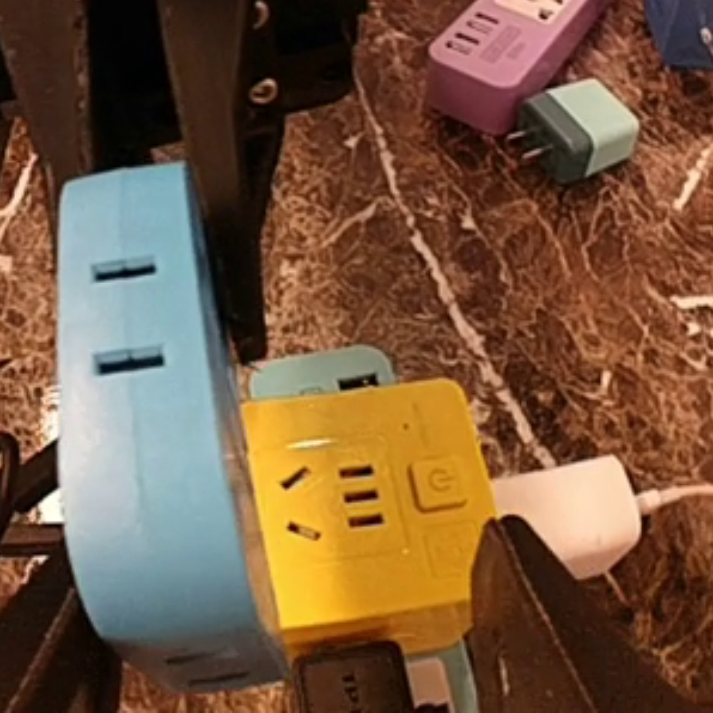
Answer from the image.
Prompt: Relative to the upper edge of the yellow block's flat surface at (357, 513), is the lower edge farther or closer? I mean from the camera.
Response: Closer

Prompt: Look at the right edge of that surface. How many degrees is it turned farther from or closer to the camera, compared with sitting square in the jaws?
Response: 1° farther from the camera

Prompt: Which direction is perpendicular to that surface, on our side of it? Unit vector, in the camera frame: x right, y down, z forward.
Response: [0.05, -0.53, -0.85]

